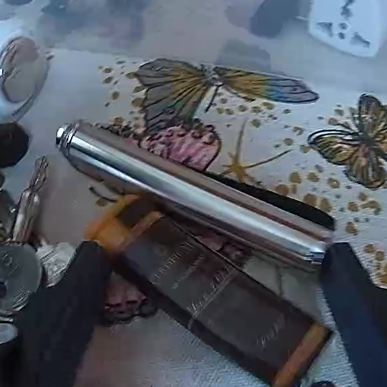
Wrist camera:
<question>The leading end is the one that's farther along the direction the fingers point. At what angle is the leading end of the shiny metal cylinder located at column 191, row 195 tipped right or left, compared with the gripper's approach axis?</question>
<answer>60 deg left.</answer>
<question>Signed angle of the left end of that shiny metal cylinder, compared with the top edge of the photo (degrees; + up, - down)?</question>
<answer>24</answer>
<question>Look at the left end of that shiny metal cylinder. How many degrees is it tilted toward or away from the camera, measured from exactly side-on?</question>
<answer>28 deg away.</answer>
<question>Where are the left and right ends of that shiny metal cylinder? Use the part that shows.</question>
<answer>column 57, row 132 and column 327, row 253</answer>
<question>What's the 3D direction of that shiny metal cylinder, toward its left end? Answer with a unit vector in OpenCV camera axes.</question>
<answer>(-0.83, -0.37, 0.42)</answer>
